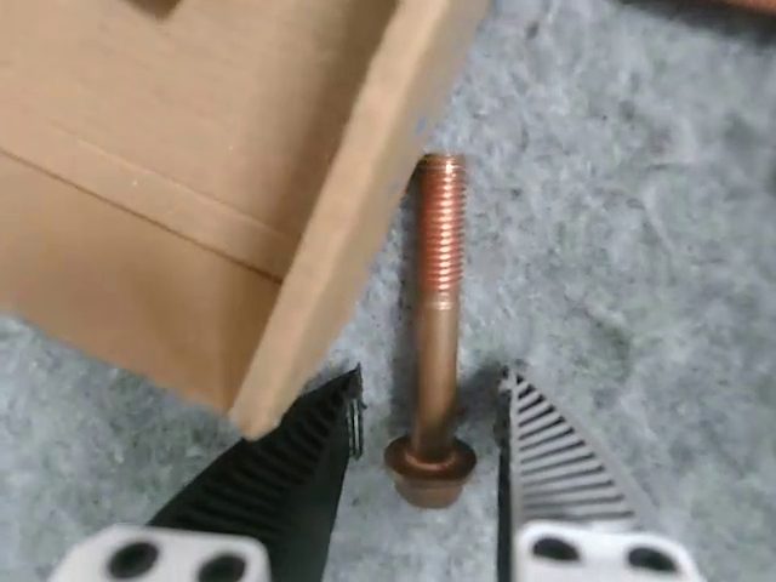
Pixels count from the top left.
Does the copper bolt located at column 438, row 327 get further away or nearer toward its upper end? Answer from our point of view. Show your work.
Ends: upper column 447, row 155; lower column 429, row 508
Axis, lower to upper (right, down, forward): (0.03, -0.96, -0.27)
Result: Nearer
